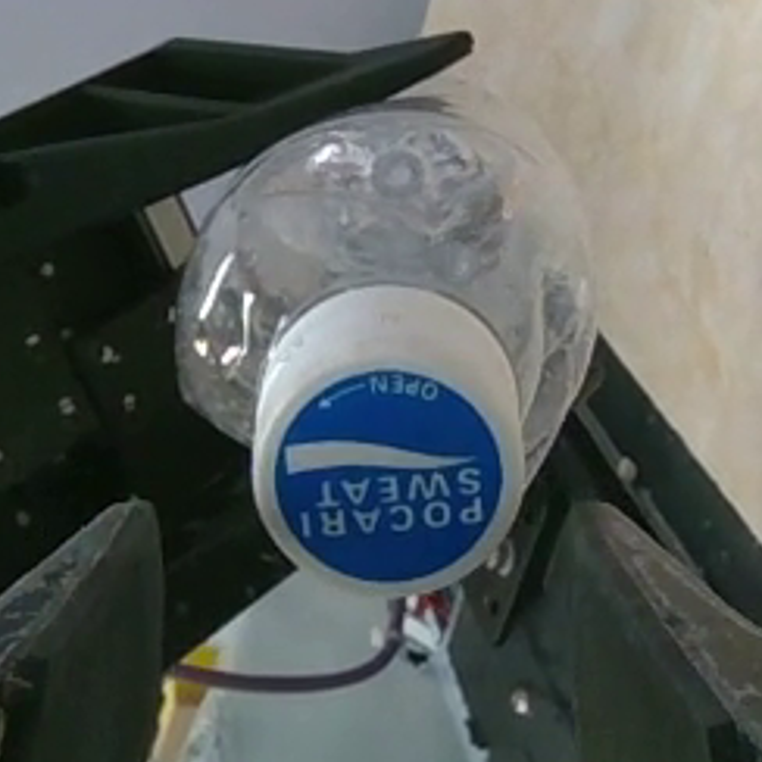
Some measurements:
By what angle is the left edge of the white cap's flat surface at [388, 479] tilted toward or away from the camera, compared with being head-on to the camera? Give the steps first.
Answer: Normal (right, down, forward): x=-0.01, y=0.34, z=-0.94
Result: 0 degrees
